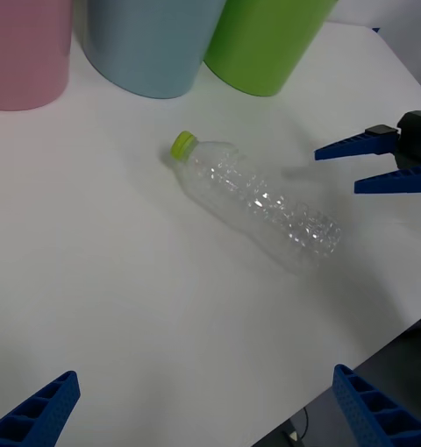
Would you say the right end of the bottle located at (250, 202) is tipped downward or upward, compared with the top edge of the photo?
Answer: Down.
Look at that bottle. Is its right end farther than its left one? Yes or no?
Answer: Yes.
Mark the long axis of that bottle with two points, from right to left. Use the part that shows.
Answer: (326, 259) and (172, 144)
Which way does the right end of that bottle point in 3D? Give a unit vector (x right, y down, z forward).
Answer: x=0.80, y=0.55, z=0.24
